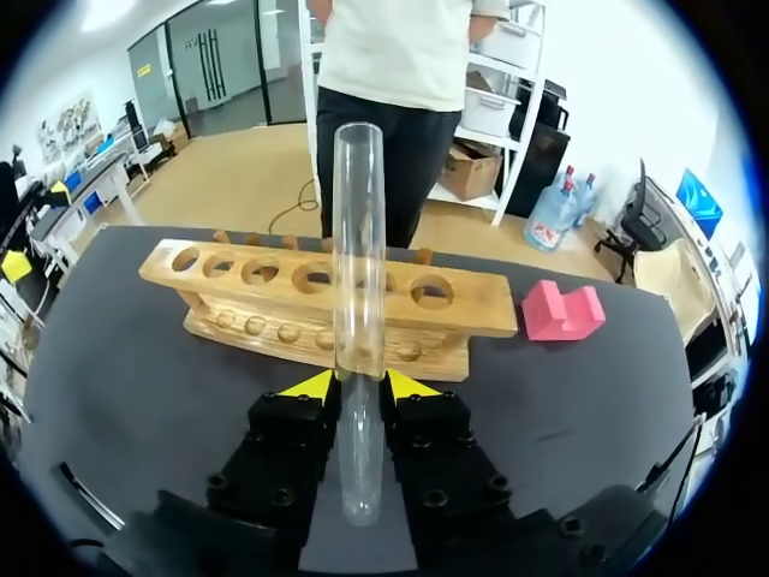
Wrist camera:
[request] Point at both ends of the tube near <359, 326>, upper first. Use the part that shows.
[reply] <359, 123> and <364, 525>
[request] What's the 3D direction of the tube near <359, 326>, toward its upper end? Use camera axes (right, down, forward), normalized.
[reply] (-0.02, -0.99, 0.12)
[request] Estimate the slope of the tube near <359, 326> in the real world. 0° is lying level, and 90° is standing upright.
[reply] 29 degrees
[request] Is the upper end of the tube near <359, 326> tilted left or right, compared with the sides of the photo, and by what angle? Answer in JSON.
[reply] {"direction": "left", "degrees": 1}
